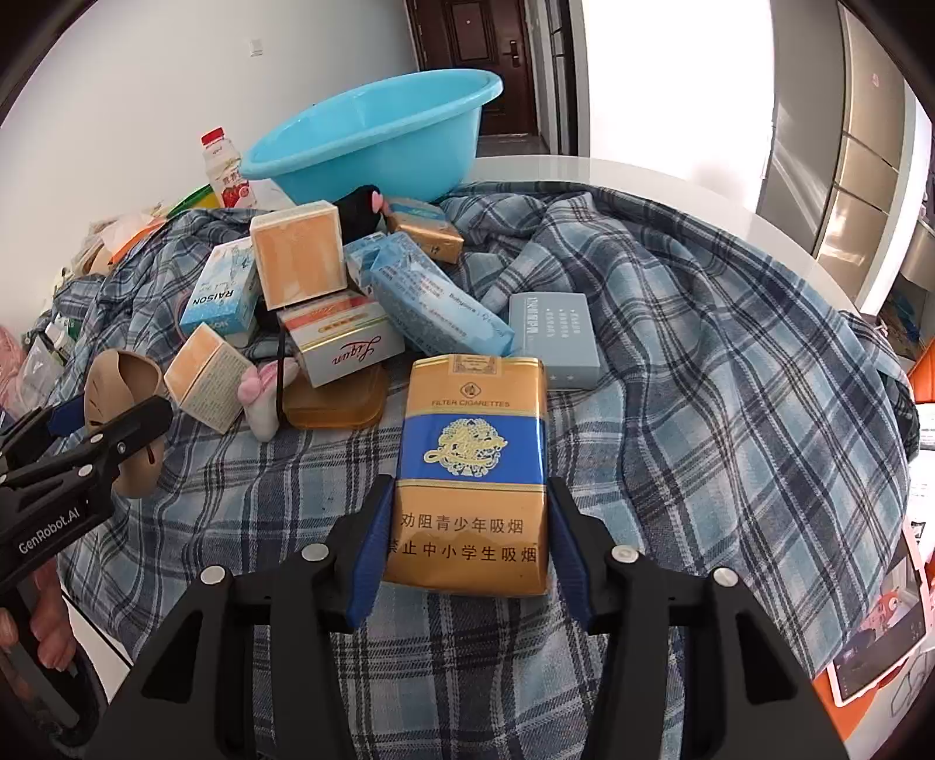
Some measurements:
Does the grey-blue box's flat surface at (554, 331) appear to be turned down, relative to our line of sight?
No.

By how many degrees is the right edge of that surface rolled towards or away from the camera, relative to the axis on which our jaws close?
Towards the camera by 6 degrees.

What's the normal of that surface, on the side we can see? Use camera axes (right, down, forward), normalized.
[-0.09, -0.64, -0.76]

